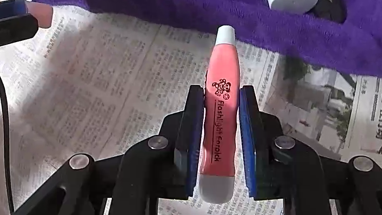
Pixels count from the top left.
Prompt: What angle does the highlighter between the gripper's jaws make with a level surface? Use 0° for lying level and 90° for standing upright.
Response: 1 degree

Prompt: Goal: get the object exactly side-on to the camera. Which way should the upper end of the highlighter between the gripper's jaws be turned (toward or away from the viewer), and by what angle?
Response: turn it 12 degrees toward the viewer

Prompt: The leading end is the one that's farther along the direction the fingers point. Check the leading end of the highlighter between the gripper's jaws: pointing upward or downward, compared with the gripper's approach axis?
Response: up

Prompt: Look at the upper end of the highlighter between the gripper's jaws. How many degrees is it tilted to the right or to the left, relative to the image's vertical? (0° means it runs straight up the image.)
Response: 4 degrees right

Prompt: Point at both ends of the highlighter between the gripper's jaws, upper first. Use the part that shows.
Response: <227, 25> and <215, 203>

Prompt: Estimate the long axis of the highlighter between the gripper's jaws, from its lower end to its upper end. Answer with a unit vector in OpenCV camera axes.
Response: [0.10, -0.97, 0.20]

